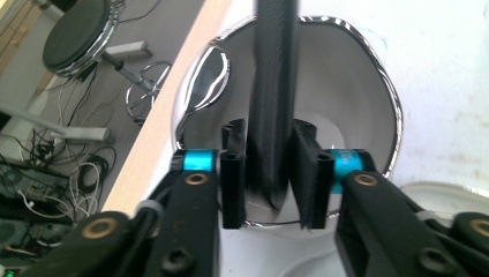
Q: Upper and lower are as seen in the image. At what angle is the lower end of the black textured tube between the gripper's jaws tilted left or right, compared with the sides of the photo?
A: 6 degrees left
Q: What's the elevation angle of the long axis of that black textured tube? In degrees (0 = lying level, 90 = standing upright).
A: 26 degrees
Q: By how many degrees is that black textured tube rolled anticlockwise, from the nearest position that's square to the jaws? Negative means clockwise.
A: -5
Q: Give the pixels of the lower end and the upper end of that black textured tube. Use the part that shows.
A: [262, 203] and [283, 0]
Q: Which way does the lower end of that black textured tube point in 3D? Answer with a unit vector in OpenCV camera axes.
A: (-0.09, 0.99, 0.11)
